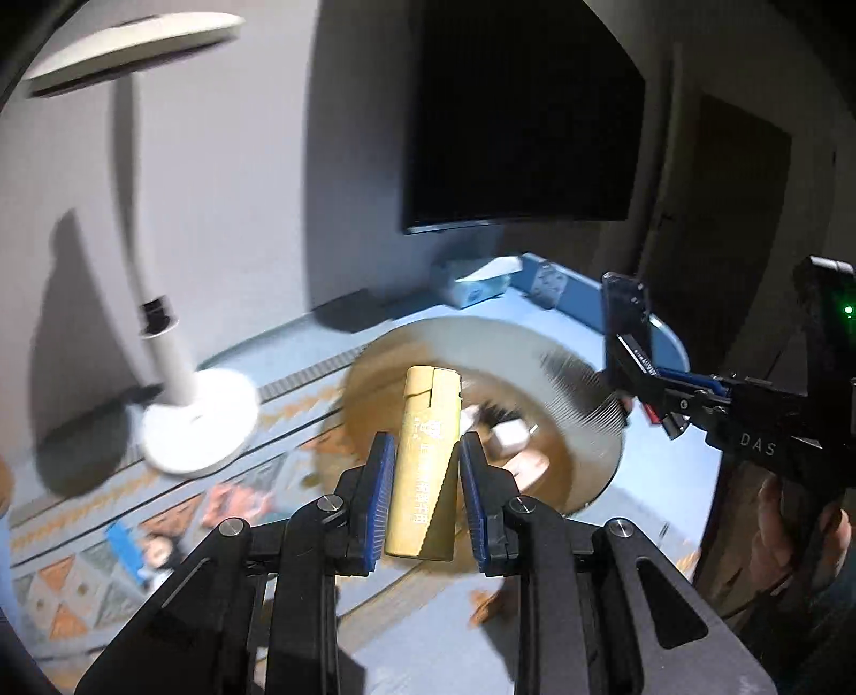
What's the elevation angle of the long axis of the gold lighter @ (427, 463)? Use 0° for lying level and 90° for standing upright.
13 degrees.

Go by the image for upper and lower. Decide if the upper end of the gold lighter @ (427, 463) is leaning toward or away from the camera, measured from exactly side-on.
Away from the camera.

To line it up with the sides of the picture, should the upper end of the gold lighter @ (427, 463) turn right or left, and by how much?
Turn it 6 degrees left.

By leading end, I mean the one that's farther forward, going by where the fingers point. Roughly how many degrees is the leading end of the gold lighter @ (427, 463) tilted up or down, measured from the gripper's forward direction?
34 degrees up.

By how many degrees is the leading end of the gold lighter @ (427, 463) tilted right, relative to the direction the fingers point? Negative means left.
8

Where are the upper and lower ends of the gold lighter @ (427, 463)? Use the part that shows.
(437, 366) and (416, 559)

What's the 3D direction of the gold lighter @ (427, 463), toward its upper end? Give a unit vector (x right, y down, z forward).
[0.10, -0.74, 0.67]

